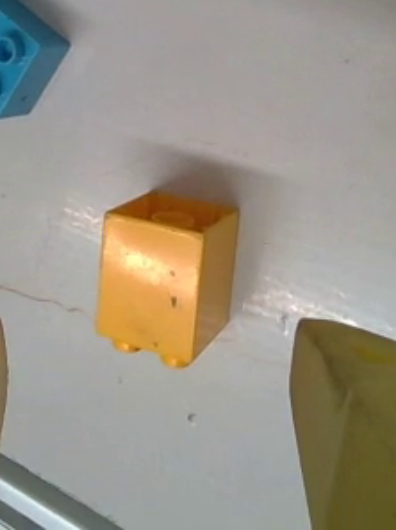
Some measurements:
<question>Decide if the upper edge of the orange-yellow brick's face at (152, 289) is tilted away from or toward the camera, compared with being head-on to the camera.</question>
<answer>toward</answer>
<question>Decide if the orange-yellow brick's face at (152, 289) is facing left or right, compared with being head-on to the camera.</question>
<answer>left</answer>
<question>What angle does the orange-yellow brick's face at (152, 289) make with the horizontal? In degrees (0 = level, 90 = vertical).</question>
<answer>0°</answer>
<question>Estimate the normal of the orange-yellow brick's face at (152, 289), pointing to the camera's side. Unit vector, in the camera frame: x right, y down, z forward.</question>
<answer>[-0.36, 0.28, -0.89]</answer>
